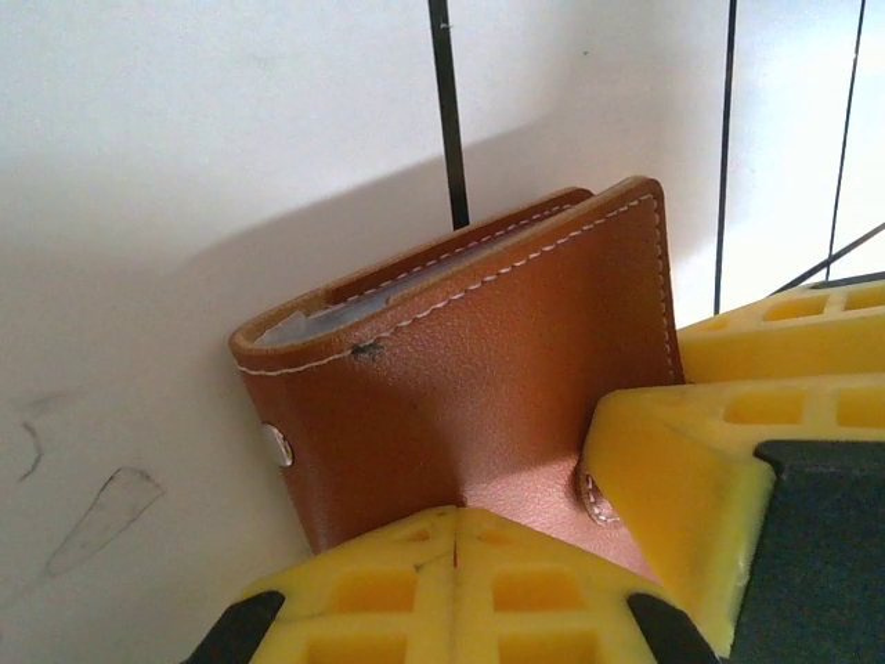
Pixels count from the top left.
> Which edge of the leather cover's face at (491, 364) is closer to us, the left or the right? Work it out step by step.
Normal (right, down, forward): [0.54, 0.25, -0.80]
Result: Left
